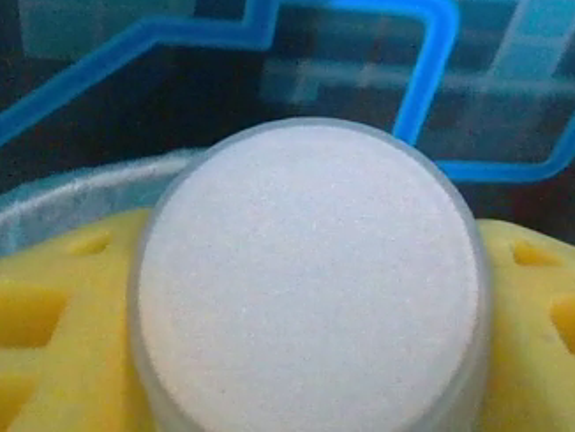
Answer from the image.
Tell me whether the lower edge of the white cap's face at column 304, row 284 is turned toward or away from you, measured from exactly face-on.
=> toward
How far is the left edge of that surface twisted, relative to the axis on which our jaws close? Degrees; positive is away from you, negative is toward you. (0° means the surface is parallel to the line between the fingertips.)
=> -3
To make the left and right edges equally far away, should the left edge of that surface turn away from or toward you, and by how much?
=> turn it away from me by 2°
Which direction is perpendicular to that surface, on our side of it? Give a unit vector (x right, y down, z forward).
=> (0.02, -0.45, -0.89)
